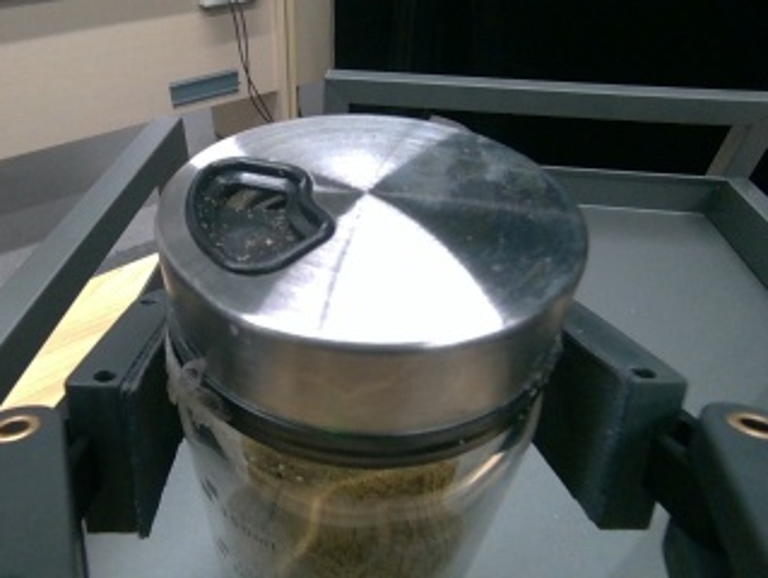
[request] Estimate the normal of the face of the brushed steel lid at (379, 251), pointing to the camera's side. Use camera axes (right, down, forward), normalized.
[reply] [0.11, -0.73, -0.68]
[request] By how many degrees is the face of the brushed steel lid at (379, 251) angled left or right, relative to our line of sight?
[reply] Right by 9 degrees
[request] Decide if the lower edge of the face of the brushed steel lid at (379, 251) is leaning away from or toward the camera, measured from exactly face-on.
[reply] Toward
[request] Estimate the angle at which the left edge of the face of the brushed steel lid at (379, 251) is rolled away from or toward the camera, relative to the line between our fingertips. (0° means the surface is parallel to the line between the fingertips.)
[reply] 0 degrees
